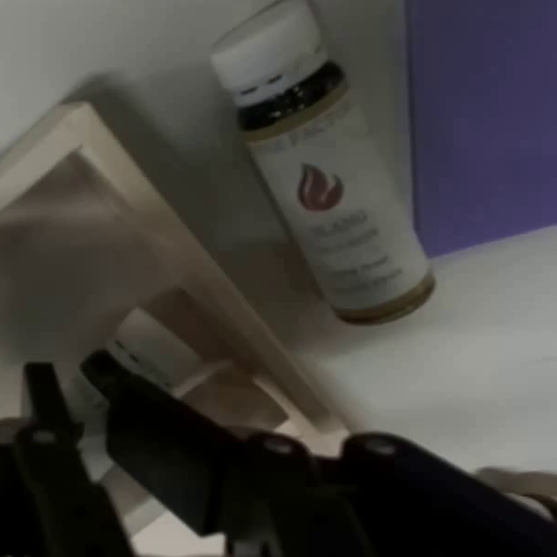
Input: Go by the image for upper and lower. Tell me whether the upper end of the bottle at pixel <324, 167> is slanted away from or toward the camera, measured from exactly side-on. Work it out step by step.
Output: Ends: upper <252, 16>; lower <396, 318>
Axis, lower to upper (right, down, forward): [-0.40, -0.82, -0.41]
Result: Toward.
